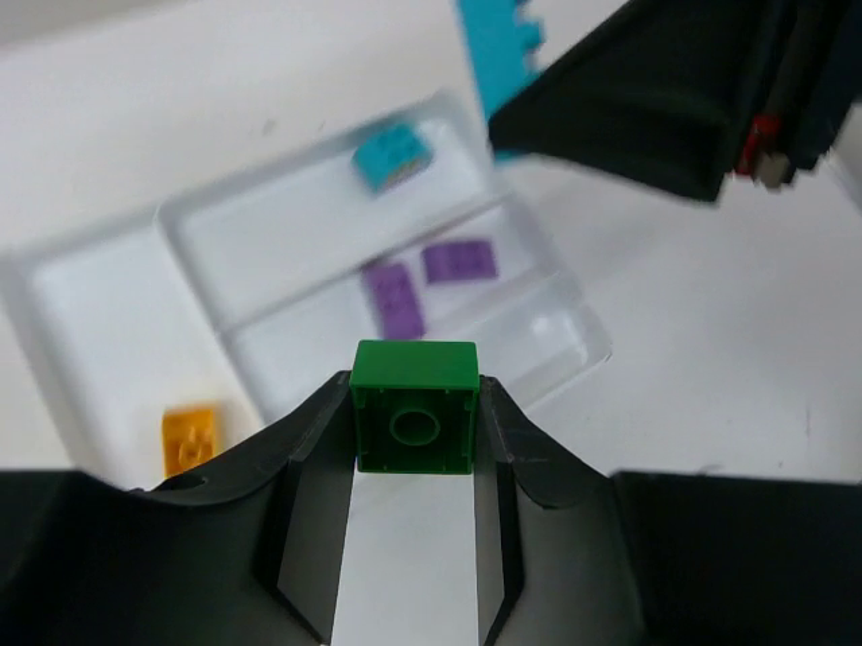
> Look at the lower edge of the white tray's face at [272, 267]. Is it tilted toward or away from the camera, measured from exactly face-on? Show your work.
Normal (right, down, forward): x=0.21, y=-0.25, z=-0.95
Result: Toward.
